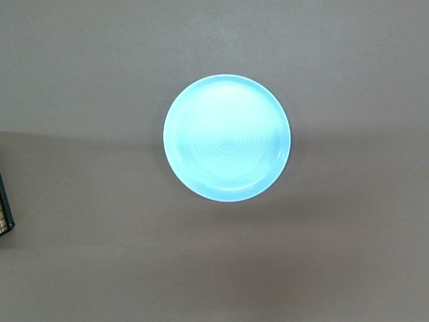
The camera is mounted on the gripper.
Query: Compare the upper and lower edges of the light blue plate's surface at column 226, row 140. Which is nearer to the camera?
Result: the upper edge
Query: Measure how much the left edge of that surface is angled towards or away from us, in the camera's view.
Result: away from us by 5 degrees
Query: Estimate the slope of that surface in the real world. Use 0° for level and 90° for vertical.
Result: 1 degree
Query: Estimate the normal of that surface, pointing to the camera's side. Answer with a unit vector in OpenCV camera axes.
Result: x=-0.11, y=0.21, z=-0.97
